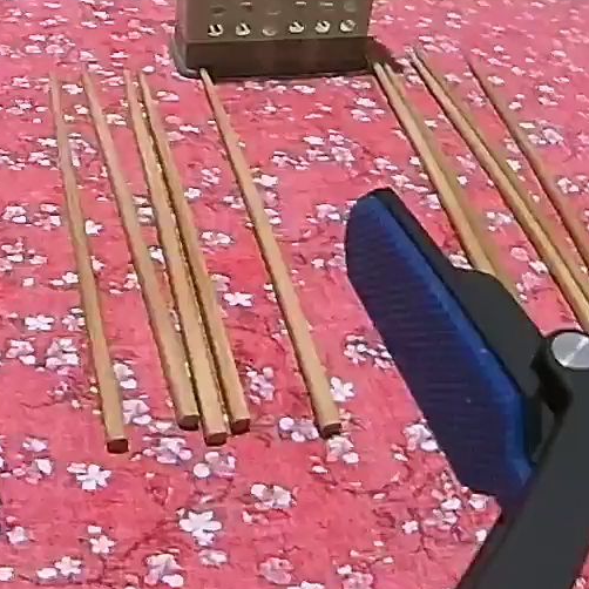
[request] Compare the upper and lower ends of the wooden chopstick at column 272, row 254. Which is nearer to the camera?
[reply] The lower end.
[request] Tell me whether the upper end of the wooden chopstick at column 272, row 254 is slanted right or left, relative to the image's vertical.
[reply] Left.
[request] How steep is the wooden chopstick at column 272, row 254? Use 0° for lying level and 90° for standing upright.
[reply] 0 degrees.
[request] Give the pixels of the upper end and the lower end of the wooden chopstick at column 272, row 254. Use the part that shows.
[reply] column 204, row 72 and column 332, row 436
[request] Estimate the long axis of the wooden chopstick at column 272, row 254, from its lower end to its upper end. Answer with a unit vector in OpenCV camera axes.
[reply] (-0.26, -0.70, 0.67)
